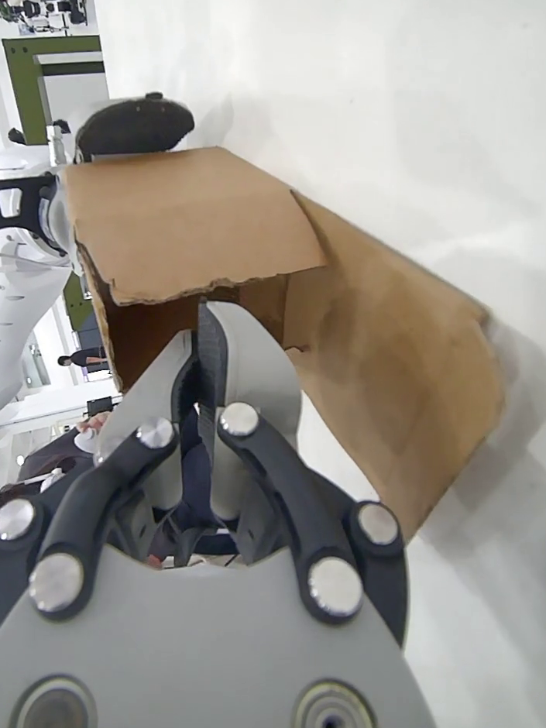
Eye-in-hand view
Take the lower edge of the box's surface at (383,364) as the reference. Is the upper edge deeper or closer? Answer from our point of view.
closer
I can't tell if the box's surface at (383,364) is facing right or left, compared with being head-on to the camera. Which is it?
left
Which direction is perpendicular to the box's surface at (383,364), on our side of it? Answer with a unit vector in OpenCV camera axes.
x=-0.90, y=0.21, z=-0.38
